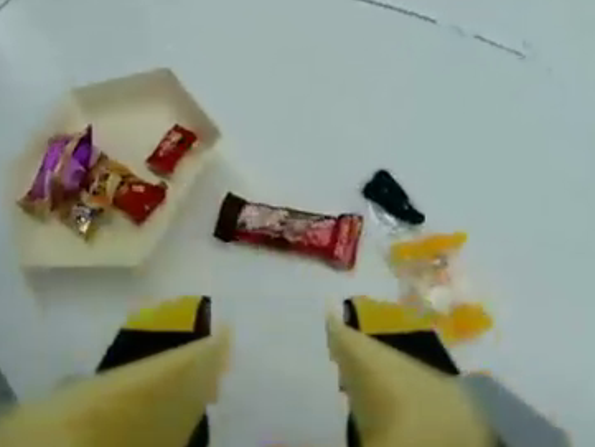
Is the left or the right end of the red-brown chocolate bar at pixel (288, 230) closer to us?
Right.
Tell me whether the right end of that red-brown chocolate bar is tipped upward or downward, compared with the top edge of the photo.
Down.
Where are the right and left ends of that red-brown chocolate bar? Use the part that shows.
(359, 243) and (218, 215)
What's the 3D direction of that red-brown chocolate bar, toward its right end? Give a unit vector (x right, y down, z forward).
(0.97, 0.19, -0.12)
